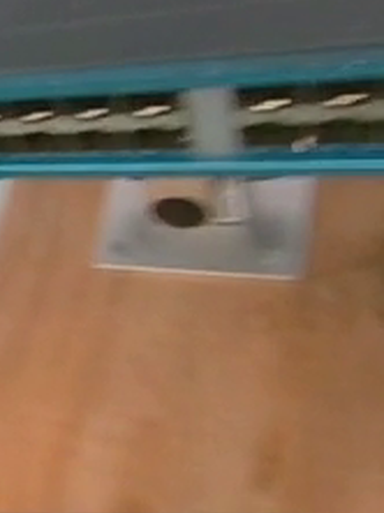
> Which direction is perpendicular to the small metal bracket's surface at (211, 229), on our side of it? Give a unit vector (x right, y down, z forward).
[-0.15, -0.48, -0.86]
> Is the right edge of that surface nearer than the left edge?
yep
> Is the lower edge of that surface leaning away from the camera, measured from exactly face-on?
nope
